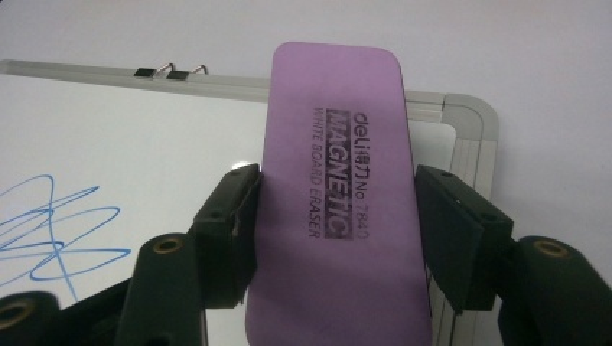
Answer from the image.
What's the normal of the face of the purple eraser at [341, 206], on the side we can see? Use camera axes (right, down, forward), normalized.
x=-0.01, y=-0.37, z=-0.93
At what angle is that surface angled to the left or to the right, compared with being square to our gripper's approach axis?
left by 2 deg
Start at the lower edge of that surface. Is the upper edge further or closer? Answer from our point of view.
further
